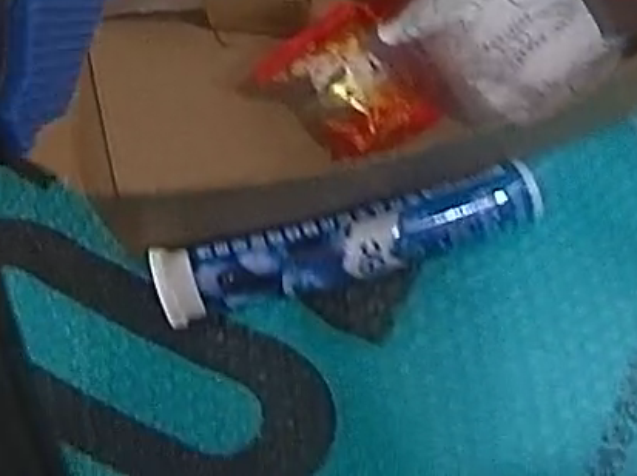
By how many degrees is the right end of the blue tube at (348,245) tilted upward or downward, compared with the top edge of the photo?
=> Up by 14 degrees.
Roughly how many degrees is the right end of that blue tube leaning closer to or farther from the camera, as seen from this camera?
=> Farther by 6 degrees.
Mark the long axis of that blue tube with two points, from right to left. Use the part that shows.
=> (537,187) and (154,285)
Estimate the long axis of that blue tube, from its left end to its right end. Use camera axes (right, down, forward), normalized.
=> (0.96, -0.27, 0.08)
